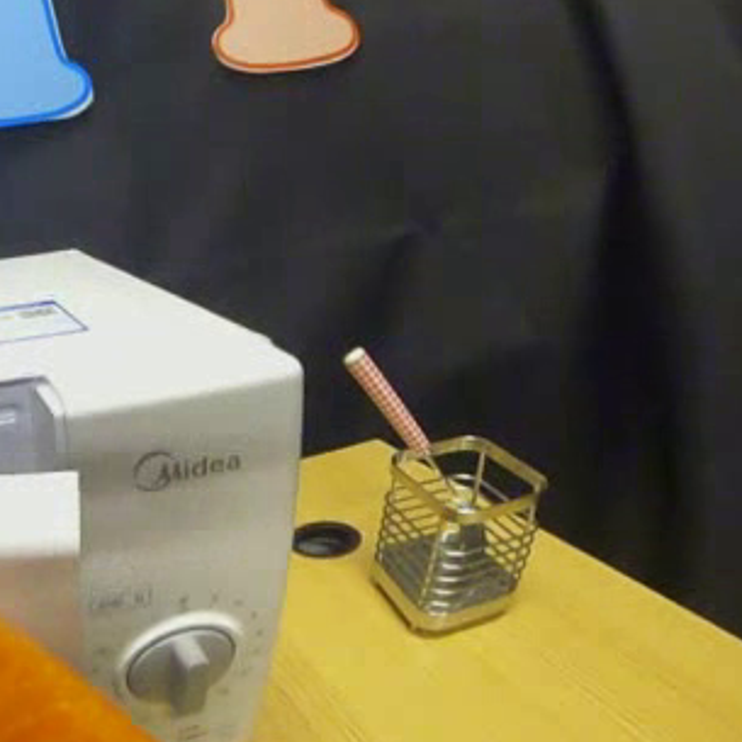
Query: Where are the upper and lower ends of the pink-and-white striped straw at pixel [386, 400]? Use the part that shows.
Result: [348, 351] and [422, 449]
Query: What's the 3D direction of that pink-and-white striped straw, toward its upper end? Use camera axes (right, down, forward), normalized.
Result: (-0.51, -0.70, -0.50)
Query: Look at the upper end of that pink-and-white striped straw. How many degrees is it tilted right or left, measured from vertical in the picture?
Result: 37° left
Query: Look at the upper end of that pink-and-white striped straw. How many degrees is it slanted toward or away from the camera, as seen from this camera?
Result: 33° toward
